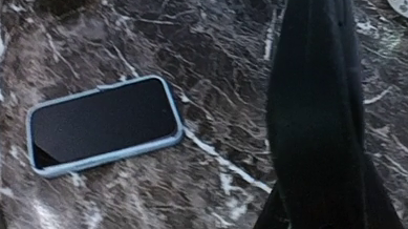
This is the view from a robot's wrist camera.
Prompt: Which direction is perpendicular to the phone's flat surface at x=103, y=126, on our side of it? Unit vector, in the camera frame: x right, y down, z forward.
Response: (-0.05, -0.48, -0.88)

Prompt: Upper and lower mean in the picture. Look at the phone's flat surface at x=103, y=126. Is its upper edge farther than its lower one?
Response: yes

